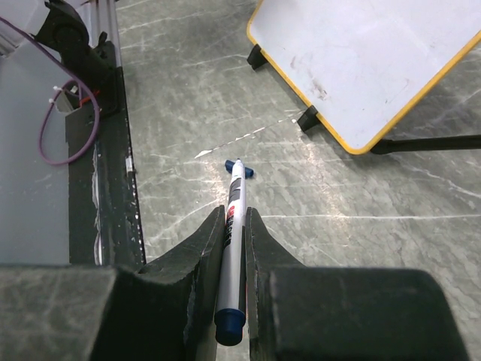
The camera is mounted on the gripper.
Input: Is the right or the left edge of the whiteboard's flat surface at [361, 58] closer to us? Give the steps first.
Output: Normal (right, down, forward): (-0.76, 0.01, -0.65)
Result: Right.
